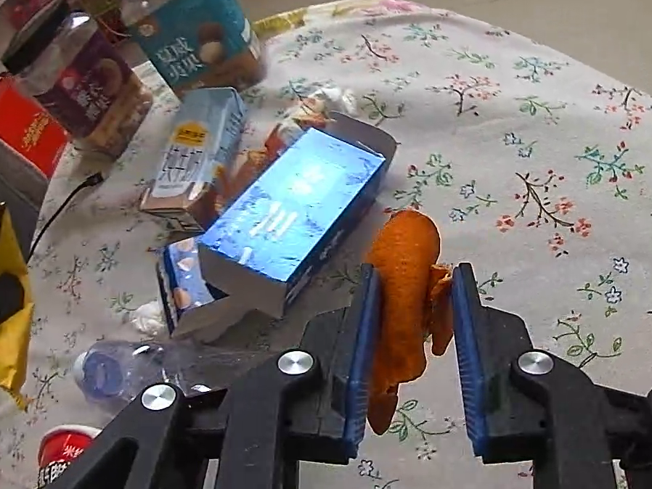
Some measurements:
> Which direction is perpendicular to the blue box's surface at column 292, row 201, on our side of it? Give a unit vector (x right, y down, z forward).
x=-0.05, y=-0.58, z=-0.81
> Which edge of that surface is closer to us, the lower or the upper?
lower
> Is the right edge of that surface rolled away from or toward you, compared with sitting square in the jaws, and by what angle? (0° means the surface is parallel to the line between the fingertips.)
away by 6 degrees
